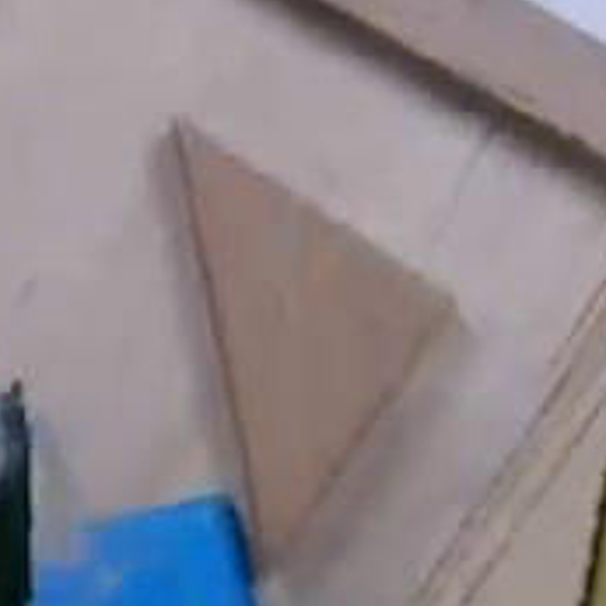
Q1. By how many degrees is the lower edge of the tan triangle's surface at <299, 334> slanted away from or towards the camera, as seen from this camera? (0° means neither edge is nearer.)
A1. away from the camera by 6 degrees

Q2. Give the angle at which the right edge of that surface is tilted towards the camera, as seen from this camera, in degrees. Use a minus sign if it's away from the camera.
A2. 5

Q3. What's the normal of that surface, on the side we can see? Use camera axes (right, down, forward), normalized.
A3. (-0.08, 0.08, -0.99)

